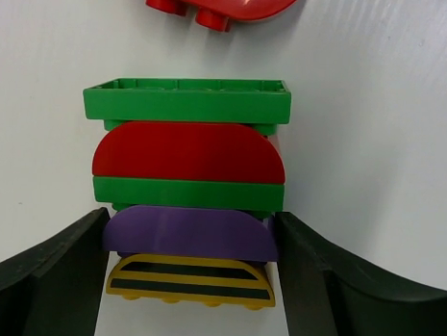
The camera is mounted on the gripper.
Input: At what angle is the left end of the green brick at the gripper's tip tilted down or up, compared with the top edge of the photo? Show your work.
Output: Ends: left (92,189); right (283,197)
Result: Up by 2 degrees.
